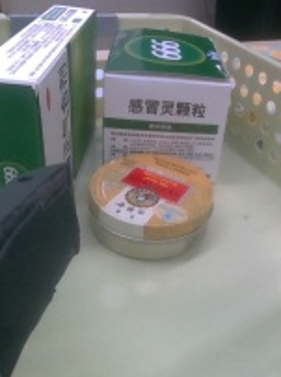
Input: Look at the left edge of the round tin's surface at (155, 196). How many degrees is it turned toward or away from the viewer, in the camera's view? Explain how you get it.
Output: Normal (right, down, forward): [0.04, -0.78, -0.63]
Result: toward the viewer by 6°
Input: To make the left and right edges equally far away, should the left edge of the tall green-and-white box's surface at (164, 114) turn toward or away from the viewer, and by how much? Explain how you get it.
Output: Normal (right, down, forward): [0.01, 0.60, -0.80]
Result: turn it away from the viewer by 3°
